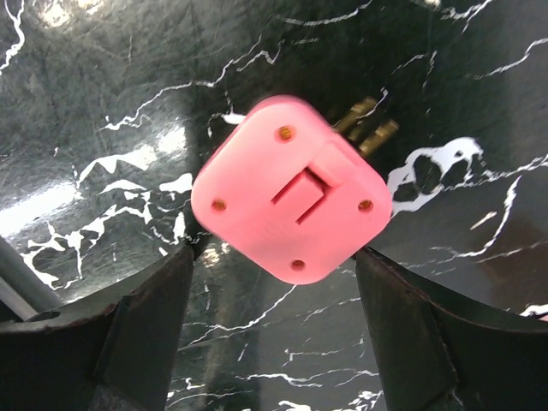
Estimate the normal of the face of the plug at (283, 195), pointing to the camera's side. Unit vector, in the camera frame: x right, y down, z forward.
x=-0.02, y=0.49, z=-0.87
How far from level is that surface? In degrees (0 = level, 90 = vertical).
2°
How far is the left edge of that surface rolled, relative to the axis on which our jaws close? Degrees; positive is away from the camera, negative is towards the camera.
1
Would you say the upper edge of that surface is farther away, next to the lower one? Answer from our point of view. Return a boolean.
false
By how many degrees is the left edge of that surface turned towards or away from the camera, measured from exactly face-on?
0°
